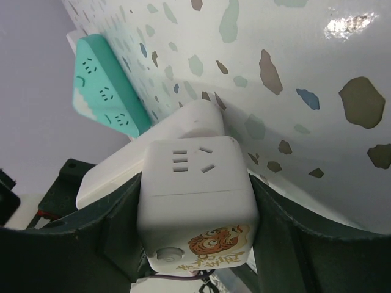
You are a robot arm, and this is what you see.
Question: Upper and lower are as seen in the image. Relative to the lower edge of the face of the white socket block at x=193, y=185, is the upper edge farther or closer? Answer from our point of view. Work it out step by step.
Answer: Normal (right, down, forward): x=-0.06, y=-0.66, z=-0.75
Result: farther

